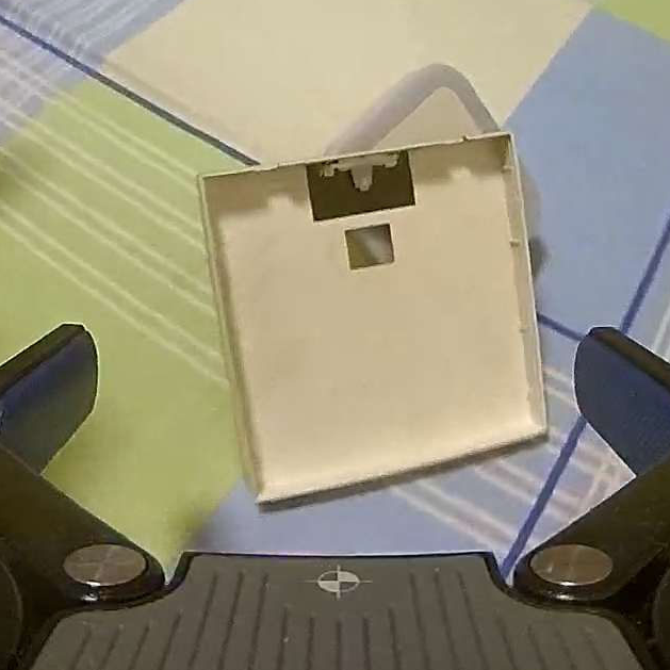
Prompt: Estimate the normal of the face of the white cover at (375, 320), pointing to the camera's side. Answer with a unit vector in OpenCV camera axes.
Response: (0.26, 0.13, -0.96)

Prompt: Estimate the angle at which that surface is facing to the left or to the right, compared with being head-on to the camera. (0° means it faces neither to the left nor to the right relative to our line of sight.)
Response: right by 18°

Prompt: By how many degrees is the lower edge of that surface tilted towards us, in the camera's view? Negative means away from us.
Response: -7

